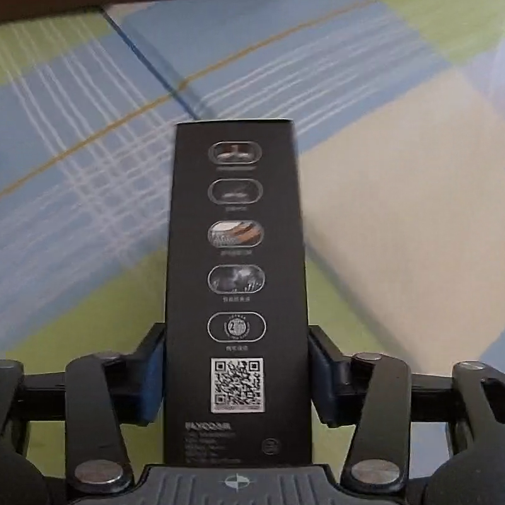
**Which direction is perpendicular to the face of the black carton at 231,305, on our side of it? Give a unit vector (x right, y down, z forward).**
[0.03, -0.40, -0.92]

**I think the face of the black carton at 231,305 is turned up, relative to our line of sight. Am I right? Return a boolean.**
True

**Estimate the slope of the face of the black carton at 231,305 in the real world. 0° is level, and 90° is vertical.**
8°.

